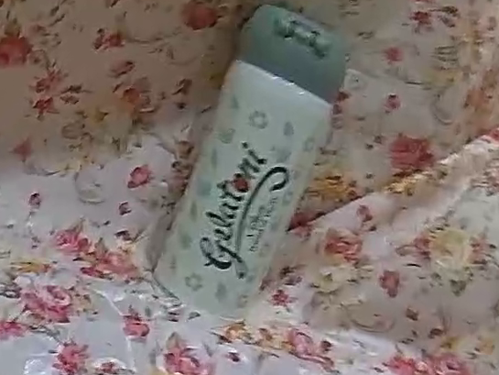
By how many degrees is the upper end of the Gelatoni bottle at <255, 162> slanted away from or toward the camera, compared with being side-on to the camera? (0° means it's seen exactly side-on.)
6° toward.
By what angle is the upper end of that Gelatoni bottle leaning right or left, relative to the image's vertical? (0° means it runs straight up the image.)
21° right.
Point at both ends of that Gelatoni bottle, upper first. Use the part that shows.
<306, 18> and <194, 306>
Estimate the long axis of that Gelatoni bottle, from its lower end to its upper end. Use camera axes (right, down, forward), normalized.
x=0.42, y=-0.90, z=-0.14
